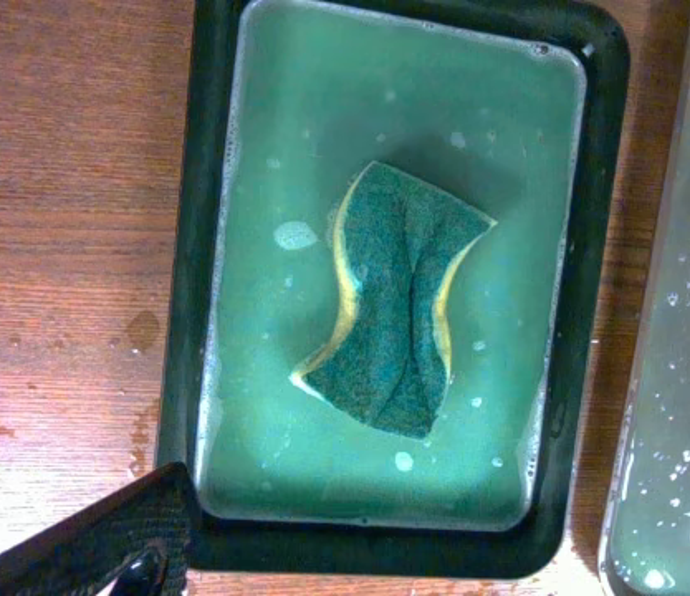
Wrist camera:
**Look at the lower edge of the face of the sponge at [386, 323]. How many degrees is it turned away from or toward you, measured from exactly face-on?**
5° away

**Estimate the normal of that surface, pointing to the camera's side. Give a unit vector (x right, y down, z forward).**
x=-0.10, y=0.04, z=-0.99

